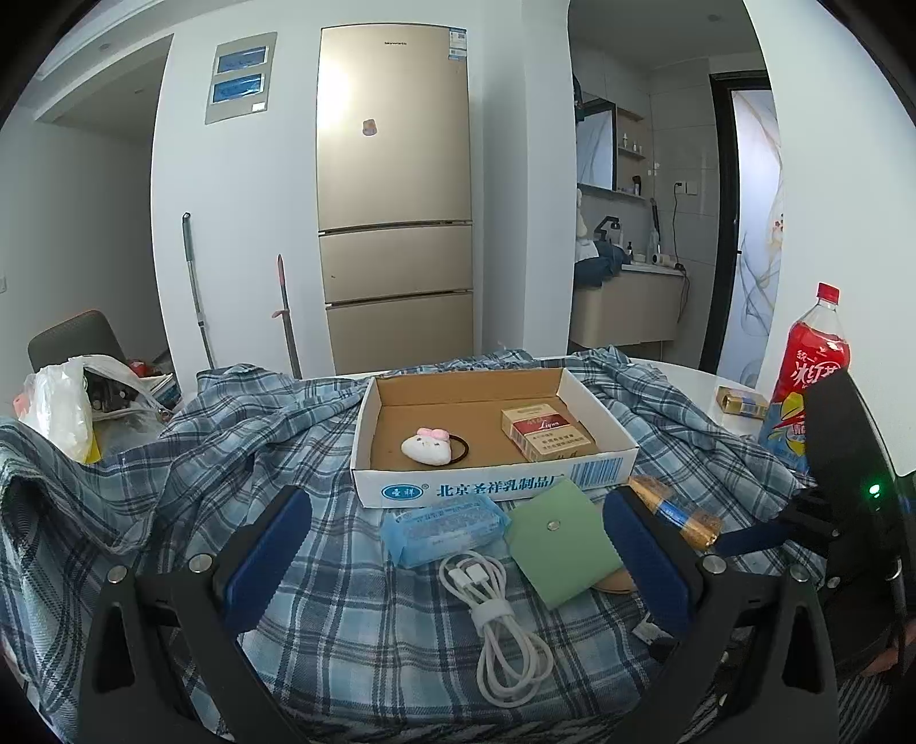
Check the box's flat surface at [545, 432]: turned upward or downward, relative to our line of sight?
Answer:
Up
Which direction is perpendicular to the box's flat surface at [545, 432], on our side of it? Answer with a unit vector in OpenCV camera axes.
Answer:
x=-0.01, y=-0.92, z=-0.40
